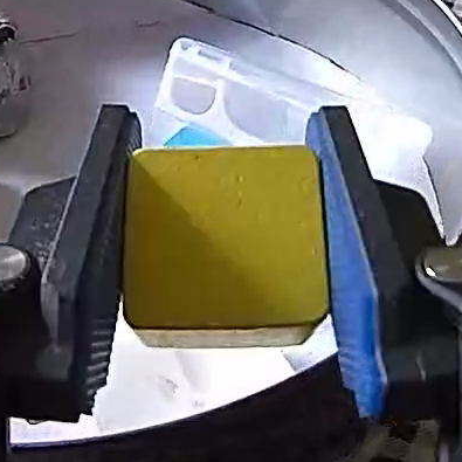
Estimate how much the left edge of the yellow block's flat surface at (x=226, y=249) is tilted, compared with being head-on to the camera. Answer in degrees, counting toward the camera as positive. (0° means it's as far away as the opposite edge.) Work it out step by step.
Normal (right, down, forward): (-0.01, -0.27, -0.96)
Result: -1

